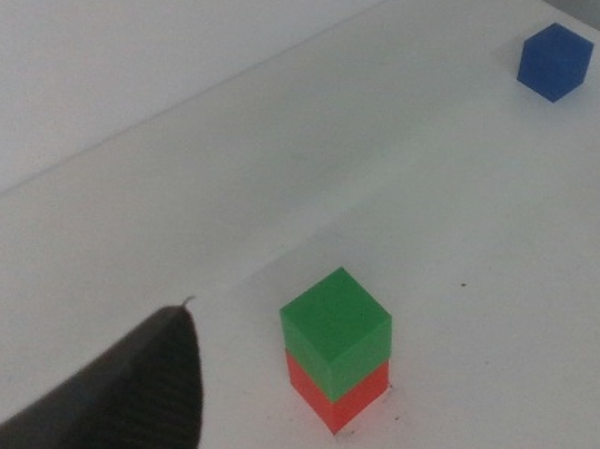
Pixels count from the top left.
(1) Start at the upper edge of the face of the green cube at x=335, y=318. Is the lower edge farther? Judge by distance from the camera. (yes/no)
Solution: no
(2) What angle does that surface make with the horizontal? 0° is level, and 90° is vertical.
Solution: 3°
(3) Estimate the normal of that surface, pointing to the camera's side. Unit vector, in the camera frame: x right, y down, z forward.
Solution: [-0.07, -0.60, -0.80]
